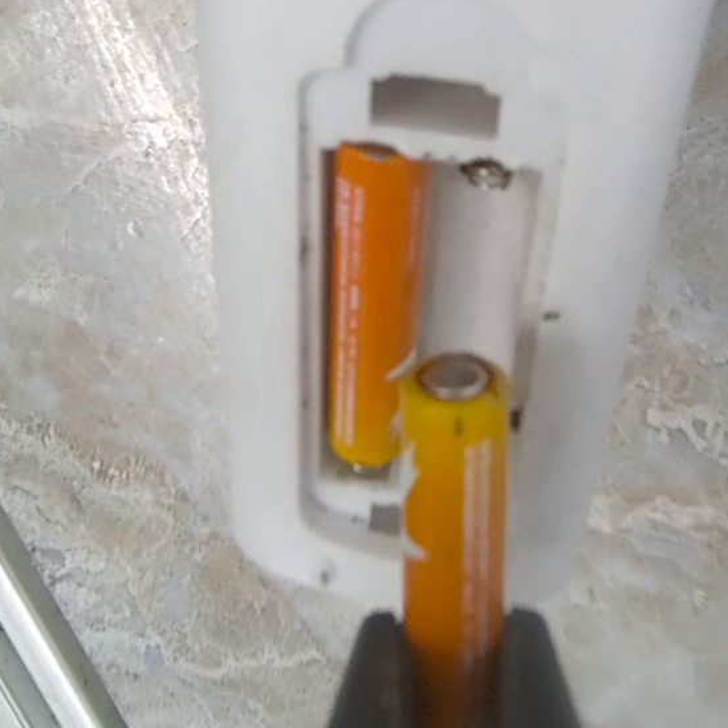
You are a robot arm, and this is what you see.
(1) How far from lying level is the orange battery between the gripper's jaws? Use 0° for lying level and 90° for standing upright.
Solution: 23 deg
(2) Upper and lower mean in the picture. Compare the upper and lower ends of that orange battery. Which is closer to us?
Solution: upper
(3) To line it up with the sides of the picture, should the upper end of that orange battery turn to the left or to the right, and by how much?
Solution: turn it left by 4 deg
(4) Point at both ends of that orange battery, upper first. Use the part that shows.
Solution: column 383, row 146 and column 363, row 468
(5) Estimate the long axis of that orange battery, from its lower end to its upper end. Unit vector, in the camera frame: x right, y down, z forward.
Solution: (0.04, -0.72, -0.69)
